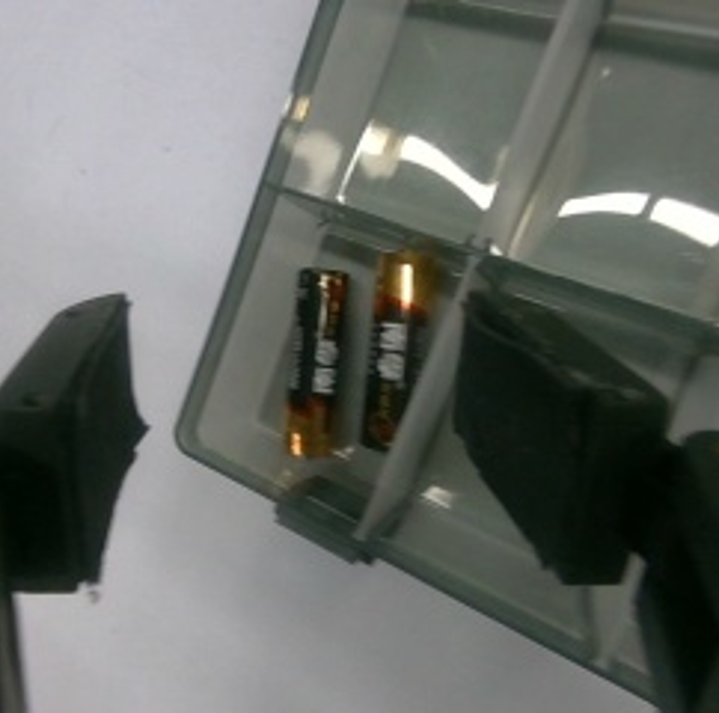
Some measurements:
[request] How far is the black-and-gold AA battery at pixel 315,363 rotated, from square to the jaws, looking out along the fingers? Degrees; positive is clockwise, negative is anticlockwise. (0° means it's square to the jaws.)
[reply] 3
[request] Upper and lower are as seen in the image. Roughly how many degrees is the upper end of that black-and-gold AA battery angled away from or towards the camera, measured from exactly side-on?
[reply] towards by 6°
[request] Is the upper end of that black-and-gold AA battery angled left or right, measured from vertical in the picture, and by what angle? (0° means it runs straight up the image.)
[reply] right by 4°
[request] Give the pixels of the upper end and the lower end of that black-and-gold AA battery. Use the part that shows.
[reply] 321,269 and 308,457
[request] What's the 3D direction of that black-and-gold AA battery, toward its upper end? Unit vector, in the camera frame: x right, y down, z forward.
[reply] (0.08, -0.99, -0.08)
